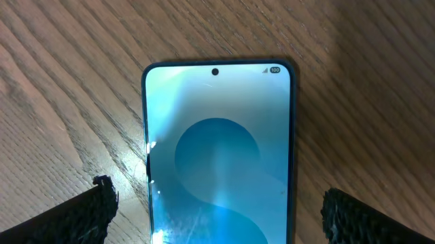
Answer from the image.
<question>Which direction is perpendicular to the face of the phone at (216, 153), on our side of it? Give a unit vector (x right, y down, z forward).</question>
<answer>x=-0.08, y=0.12, z=-0.99</answer>
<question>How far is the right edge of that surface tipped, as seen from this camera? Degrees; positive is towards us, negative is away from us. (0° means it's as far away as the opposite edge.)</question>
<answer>5</answer>
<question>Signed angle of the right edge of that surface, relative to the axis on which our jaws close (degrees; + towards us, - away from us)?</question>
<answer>4</answer>
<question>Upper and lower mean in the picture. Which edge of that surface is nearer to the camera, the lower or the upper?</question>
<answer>Upper</answer>
